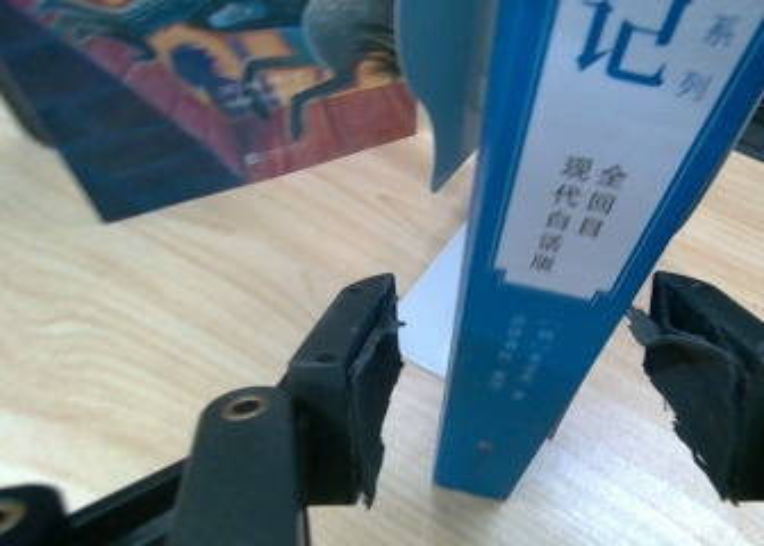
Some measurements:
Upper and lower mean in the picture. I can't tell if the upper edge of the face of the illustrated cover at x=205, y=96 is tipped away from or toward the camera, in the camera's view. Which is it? toward the camera
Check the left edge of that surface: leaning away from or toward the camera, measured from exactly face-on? toward the camera
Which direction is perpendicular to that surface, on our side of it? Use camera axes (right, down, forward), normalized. (0.45, 0.64, -0.62)
